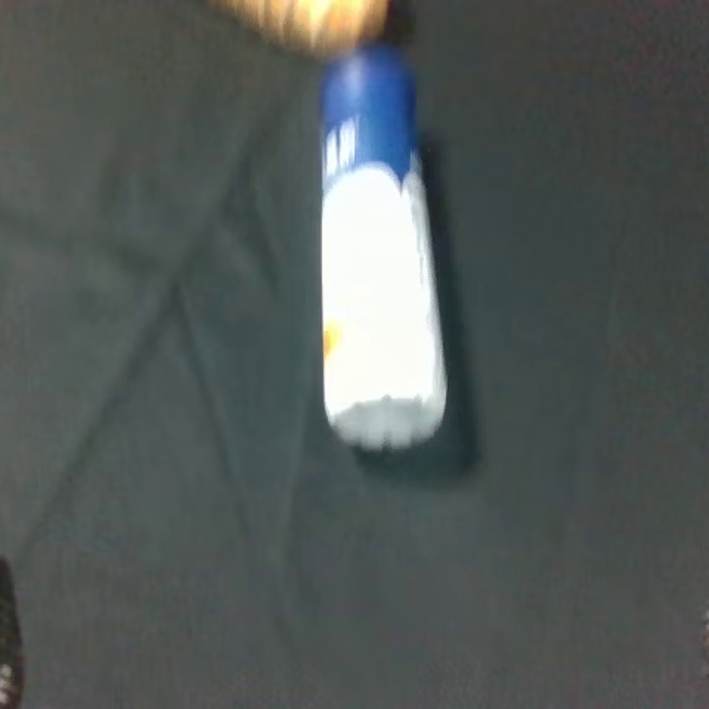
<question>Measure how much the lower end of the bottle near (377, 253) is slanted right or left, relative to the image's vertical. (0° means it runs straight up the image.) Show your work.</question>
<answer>Ends: lower (389, 448); upper (366, 45)
Result: right by 3 deg</answer>
